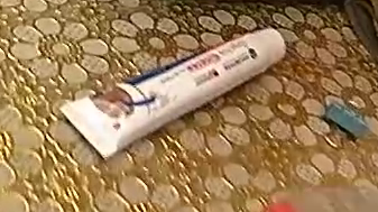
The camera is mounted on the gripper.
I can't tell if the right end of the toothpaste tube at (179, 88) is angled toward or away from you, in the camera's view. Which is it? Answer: Away
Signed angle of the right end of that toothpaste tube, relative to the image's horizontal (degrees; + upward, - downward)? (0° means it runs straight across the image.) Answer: 25
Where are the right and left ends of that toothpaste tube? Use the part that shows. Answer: (284, 38) and (73, 138)
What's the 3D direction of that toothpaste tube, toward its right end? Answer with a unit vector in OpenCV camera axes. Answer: [0.71, -0.34, 0.61]
